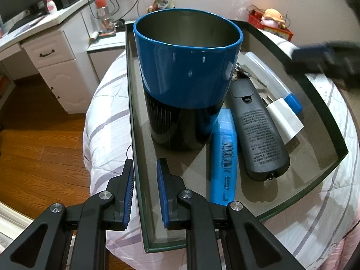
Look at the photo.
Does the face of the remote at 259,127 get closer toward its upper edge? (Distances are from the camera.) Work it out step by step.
Normal (right, down, forward): (-0.16, -0.52, -0.84)
Result: No.
